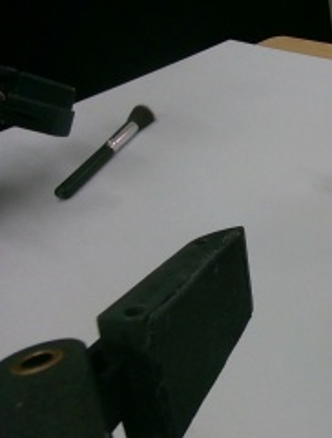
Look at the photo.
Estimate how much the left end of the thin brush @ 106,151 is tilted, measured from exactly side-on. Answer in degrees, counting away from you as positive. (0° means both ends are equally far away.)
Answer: -40
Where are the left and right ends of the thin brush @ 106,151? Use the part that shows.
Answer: 58,197 and 150,109
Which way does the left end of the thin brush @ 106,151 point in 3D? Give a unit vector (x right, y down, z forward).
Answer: (-0.42, 0.69, -0.59)
